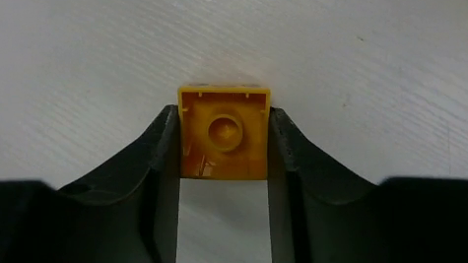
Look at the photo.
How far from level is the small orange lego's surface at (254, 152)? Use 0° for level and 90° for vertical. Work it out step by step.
Normal (right, down, forward): x=0.02, y=0.13, z=-0.99
Up: x=-0.07, y=0.23, z=-0.97
Result: 7 degrees.

